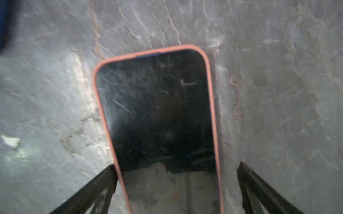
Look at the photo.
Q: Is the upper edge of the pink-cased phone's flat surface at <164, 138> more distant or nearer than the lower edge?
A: nearer
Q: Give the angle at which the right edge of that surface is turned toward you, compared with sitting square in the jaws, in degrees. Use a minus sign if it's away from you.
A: -4
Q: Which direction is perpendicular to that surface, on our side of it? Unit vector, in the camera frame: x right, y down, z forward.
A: [0.05, 0.23, -0.97]
